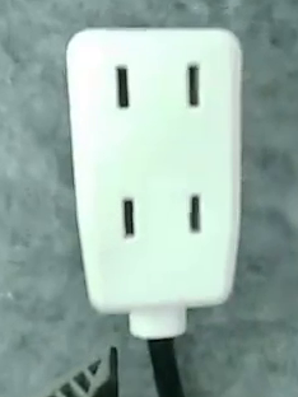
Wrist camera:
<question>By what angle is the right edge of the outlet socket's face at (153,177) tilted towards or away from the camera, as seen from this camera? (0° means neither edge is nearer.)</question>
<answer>Away from the camera by 5 deg.</answer>
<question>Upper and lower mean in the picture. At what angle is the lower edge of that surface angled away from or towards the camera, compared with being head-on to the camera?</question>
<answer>Away from the camera by 2 deg.</answer>
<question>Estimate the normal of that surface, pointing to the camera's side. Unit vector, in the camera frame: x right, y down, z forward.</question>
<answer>x=0.07, y=0.07, z=-0.99</answer>
